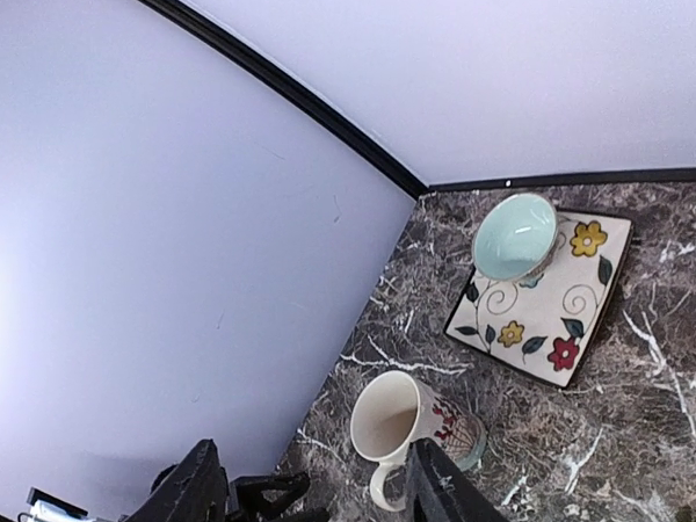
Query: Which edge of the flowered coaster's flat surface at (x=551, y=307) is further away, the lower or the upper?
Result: upper
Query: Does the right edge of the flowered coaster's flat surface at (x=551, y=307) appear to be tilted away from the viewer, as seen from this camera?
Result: no
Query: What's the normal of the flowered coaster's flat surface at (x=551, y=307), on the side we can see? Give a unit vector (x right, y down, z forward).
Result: x=-0.74, y=-0.49, z=-0.45
